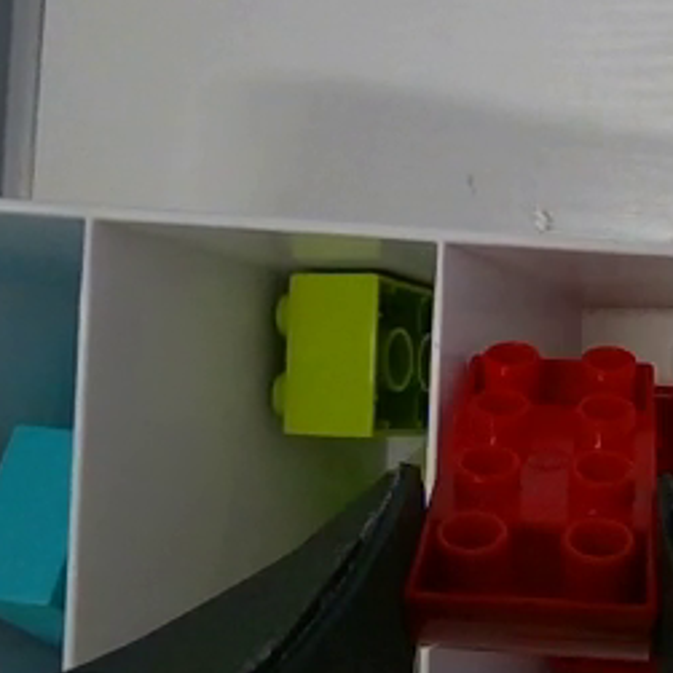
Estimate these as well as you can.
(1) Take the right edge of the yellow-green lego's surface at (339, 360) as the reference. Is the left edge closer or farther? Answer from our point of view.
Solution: Farther.
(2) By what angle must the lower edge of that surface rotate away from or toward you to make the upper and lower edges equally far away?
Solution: Turn it 2° away from me.
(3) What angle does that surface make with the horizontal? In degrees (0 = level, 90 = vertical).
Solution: 1°.
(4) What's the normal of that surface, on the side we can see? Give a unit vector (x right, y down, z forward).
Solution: [-0.46, -0.05, -0.89]
